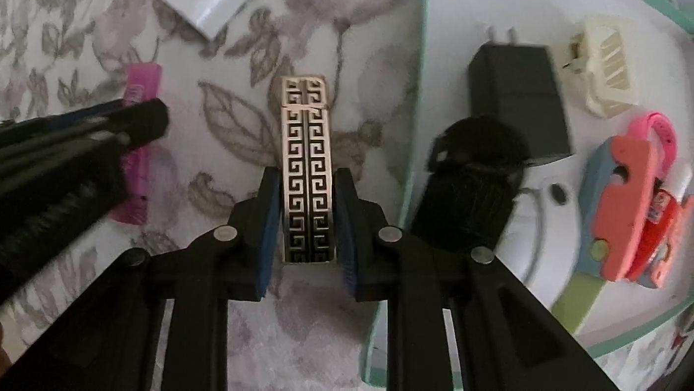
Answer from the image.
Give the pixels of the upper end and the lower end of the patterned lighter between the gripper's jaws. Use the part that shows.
<303, 75> and <311, 263>

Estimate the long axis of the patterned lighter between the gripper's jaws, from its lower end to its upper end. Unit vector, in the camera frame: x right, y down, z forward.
(-0.08, -0.99, 0.12)

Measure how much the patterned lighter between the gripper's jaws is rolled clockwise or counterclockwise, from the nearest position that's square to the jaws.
3° counterclockwise

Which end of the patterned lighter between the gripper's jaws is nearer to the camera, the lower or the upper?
The lower end

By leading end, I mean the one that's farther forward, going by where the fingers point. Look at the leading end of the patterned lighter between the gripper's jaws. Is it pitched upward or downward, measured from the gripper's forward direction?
Upward

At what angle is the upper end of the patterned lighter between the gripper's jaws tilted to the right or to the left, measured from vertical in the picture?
2° to the left

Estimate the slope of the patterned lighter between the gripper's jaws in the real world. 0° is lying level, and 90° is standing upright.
8°

